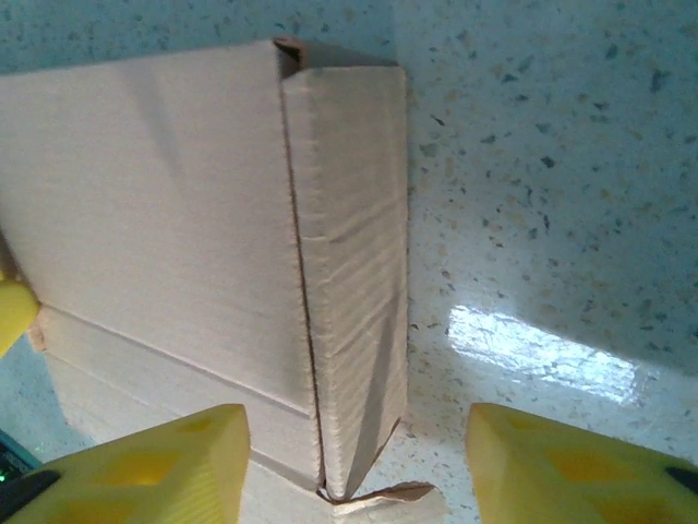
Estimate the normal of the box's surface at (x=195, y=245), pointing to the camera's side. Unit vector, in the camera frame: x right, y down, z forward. x=-0.52, y=0.35, z=-0.78
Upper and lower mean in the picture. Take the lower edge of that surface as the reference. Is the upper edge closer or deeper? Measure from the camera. closer
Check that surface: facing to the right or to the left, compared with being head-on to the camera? to the left
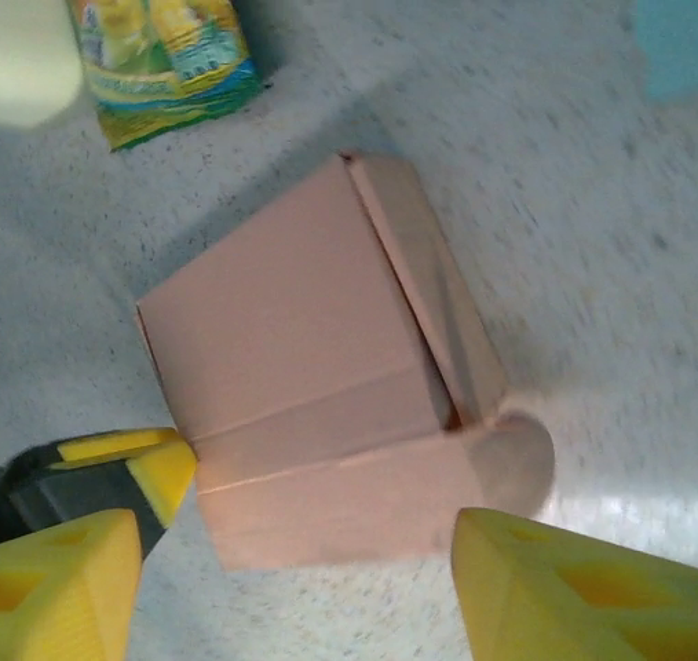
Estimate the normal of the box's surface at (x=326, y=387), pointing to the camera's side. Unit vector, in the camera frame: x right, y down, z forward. x=-0.56, y=0.14, z=-0.82
